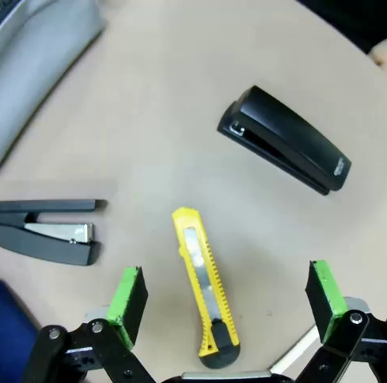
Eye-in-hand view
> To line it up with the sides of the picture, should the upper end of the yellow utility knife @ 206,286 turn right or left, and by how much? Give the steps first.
Ends: upper 184,206; lower 228,365
Result: Turn it 15° right
